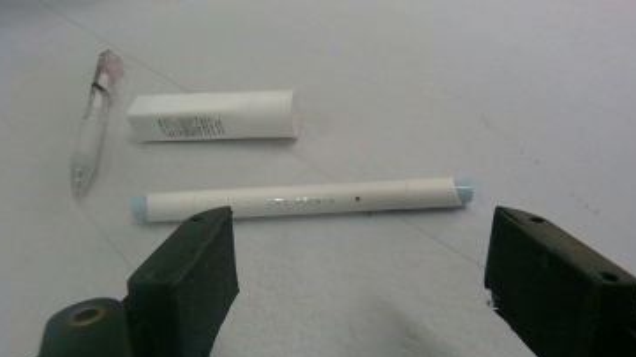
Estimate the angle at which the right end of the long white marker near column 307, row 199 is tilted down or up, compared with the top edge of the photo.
2 degrees up.

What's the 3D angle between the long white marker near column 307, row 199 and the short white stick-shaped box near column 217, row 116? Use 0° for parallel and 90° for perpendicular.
5 degrees.

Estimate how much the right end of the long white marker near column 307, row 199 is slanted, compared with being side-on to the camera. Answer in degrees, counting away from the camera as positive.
-5

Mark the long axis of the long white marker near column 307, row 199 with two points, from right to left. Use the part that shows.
column 473, row 193 and column 136, row 206

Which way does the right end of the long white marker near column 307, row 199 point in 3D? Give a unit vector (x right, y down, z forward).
x=1.00, y=-0.04, z=-0.05

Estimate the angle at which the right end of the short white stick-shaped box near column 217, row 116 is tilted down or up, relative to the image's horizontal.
2 degrees up.

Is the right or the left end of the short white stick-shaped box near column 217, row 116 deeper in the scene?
The left end.

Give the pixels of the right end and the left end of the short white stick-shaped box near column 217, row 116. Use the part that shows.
column 297, row 113 and column 128, row 120

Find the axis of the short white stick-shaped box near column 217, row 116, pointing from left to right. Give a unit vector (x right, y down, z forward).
x=0.99, y=-0.02, z=-0.13

